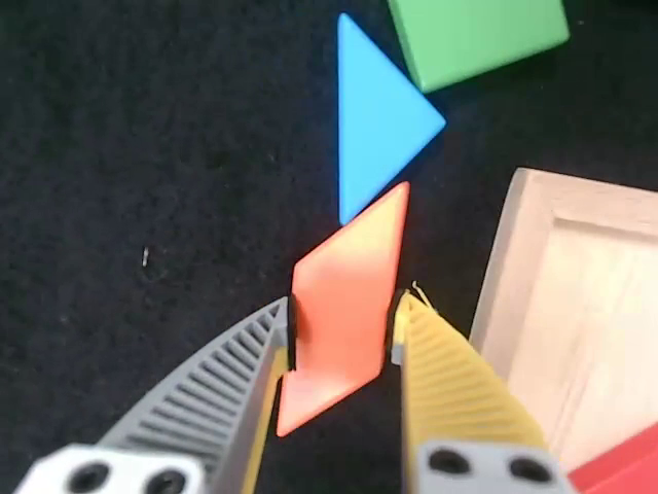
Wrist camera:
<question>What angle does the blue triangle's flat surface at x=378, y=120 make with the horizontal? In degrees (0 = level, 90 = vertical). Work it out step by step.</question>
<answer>Normal (right, down, forward): (0.02, 0.27, -0.96)
Up: (0.04, 0.23, -0.97)
Result: 2 degrees.</answer>
